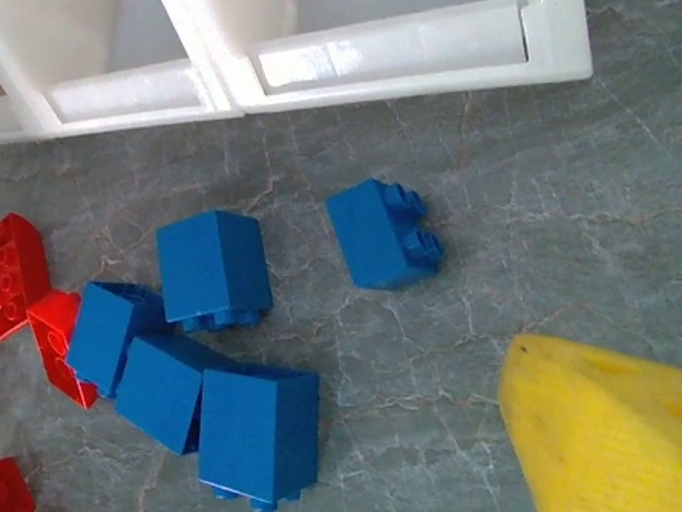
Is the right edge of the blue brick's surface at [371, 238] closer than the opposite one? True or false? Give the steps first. Normal (right, down, forward): x=-0.43, y=-0.06, z=-0.90
Result: true
